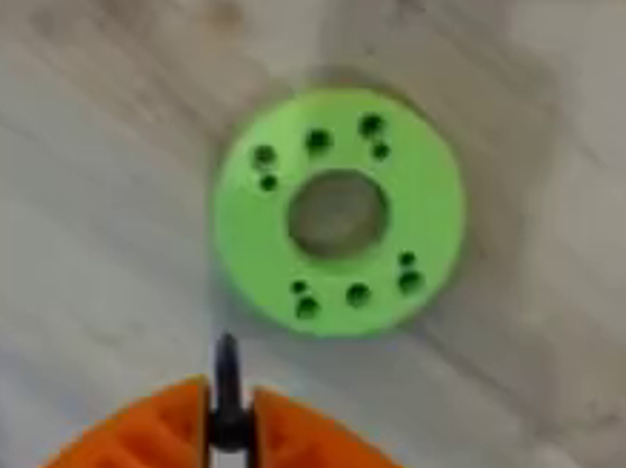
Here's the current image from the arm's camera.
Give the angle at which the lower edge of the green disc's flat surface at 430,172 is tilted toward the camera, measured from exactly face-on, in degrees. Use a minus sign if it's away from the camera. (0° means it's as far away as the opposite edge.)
-13
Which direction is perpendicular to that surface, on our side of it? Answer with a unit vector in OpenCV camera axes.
(0.05, 0.27, -0.96)
